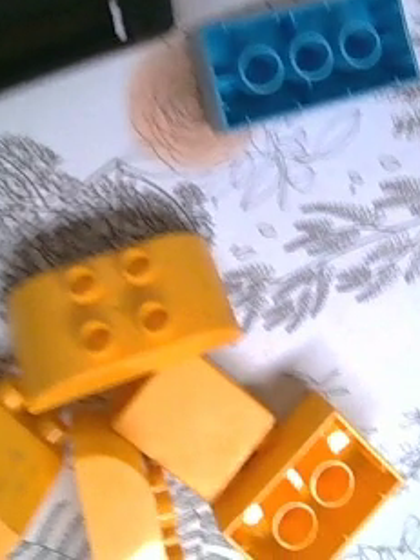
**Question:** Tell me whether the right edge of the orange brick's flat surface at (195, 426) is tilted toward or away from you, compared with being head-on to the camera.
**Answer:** away

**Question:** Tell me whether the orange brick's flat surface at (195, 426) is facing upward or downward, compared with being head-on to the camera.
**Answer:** down

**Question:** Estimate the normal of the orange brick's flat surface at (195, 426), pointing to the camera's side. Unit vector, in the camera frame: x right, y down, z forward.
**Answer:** x=0.21, y=0.18, z=-0.96

